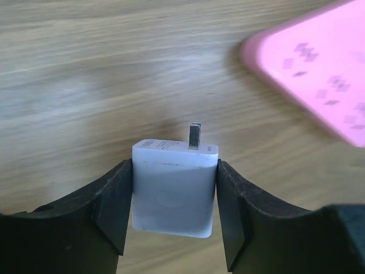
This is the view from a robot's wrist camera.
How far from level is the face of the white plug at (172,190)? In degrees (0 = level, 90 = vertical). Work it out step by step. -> Normal (right, down, forward): (-0.12, 0.18, -0.98)
Up: (0.27, 0.20, -0.94)
Result: 23 degrees
